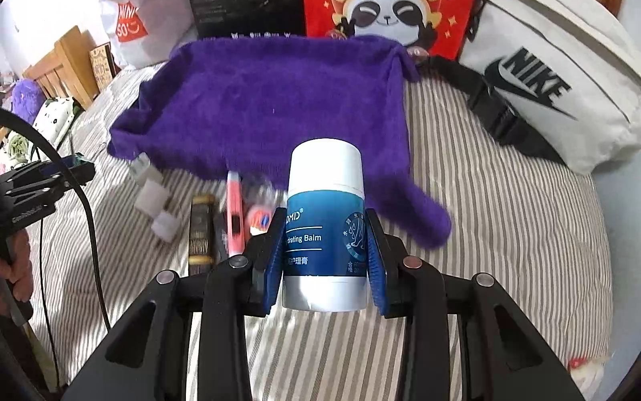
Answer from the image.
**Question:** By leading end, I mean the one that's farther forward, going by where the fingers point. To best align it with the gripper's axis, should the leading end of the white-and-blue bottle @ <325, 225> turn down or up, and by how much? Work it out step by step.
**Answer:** Ends: upper <327, 138>; lower <322, 311>
Axis, lower to upper (right, down, forward): x=0.03, y=-0.95, z=0.30
Fingers: x=0.02, y=-0.44, z=0.90
Result: Turn it down by 46 deg.

